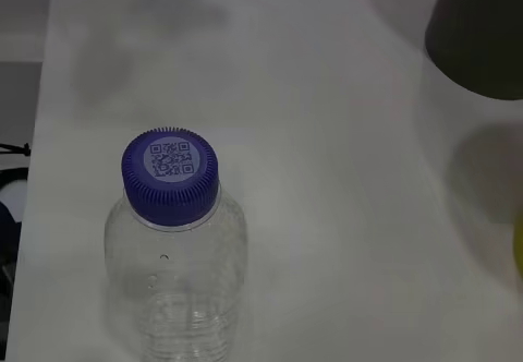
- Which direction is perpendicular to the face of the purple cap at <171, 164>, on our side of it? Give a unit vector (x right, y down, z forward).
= [0.14, -0.60, -0.78]
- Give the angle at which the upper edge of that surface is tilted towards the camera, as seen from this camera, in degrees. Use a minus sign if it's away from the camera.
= -39
